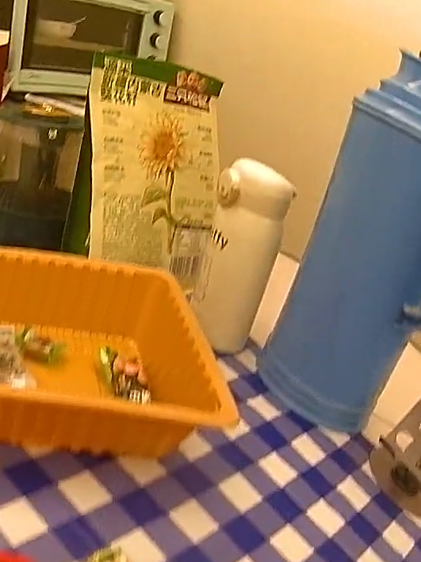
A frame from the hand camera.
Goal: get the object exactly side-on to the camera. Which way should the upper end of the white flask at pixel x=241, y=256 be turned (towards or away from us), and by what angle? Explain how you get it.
Ends: upper x=262, y=162; lower x=216, y=351
Axis, lower to upper (right, down, forward): x=0.25, y=-0.90, z=-0.35
Result: turn it away from us by 18°
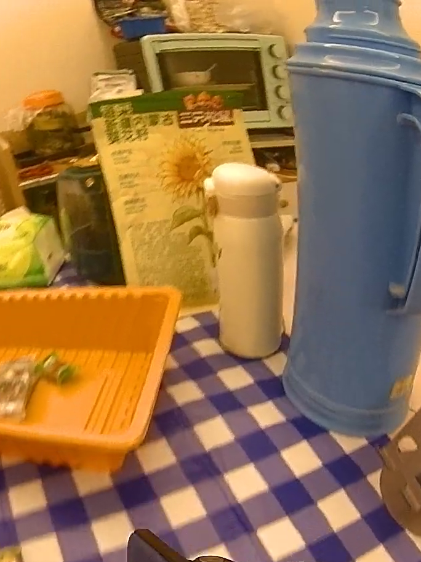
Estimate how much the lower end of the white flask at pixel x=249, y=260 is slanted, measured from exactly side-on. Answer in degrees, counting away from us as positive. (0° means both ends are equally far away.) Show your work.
Ends: lower x=249, y=358; upper x=242, y=162
Axis, upper to lower (right, down, forward): x=0.04, y=0.91, z=0.42
Result: 23
